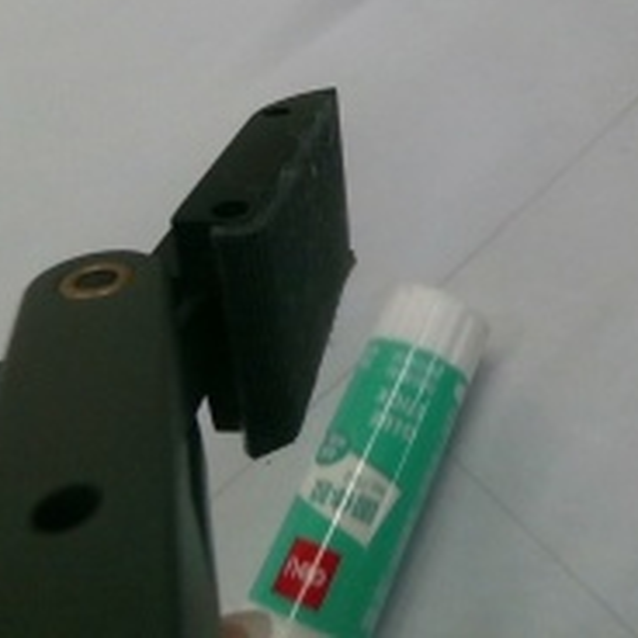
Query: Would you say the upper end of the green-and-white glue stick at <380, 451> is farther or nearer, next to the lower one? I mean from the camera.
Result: Farther.
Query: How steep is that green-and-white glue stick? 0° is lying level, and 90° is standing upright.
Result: 0°.
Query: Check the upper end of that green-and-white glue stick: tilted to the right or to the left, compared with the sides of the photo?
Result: Right.
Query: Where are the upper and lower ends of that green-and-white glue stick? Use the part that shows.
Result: <446, 297> and <305, 627>
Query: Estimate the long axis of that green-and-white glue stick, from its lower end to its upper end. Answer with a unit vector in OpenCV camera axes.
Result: (0.42, -0.86, 0.27)
